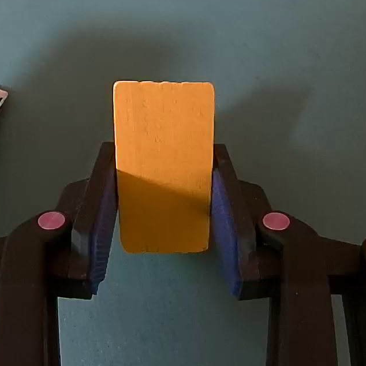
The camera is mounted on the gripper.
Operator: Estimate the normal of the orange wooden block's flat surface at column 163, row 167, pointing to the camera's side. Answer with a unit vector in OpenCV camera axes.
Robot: [0.07, 0.41, -0.91]
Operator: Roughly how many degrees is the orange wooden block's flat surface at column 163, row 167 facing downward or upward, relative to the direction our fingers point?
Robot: up by 10 deg
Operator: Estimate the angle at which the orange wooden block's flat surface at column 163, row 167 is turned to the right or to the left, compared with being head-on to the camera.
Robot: right by 1 deg
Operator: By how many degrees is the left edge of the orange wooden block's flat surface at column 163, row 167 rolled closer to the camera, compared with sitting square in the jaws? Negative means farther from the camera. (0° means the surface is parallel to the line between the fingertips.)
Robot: 0
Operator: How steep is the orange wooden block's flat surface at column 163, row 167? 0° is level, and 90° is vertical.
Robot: 51 deg
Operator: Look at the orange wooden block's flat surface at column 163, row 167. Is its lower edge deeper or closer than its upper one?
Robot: deeper
